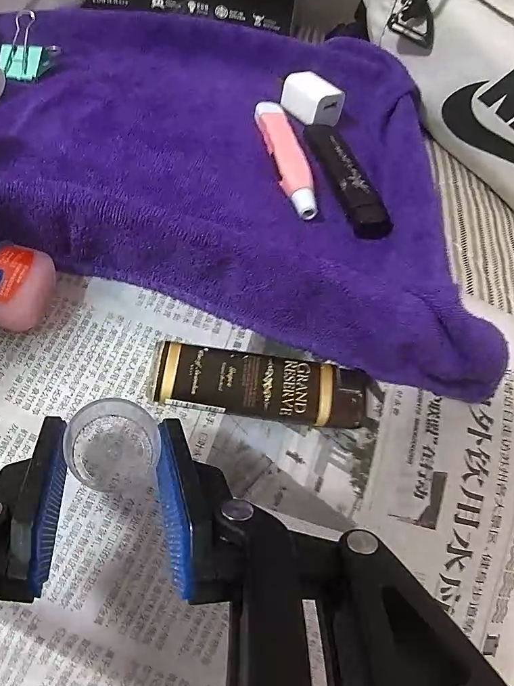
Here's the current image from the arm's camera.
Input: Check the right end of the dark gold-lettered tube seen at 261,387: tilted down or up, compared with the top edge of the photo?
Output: down
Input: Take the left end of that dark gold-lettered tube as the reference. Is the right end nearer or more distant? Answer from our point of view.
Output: more distant
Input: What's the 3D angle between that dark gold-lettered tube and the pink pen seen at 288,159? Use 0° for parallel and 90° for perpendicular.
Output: 79 degrees
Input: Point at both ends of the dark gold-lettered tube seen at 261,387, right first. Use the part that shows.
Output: 366,403 and 155,368
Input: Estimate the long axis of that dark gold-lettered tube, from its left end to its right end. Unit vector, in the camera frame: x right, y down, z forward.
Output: [0.97, 0.17, 0.16]
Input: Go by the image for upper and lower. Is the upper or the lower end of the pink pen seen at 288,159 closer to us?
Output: the lower end
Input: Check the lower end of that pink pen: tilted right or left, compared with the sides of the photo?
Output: right
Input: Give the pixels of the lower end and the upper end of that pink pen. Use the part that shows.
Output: 308,220 and 264,100
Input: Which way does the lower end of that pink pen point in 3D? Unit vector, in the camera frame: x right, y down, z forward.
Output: [0.11, 0.91, -0.41]
